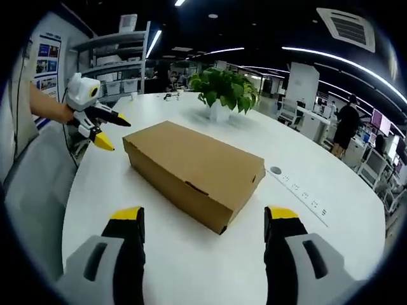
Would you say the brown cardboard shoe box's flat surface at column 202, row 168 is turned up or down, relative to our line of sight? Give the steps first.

Normal (right, down, forward): (0.08, -0.84, -0.53)
Result: up

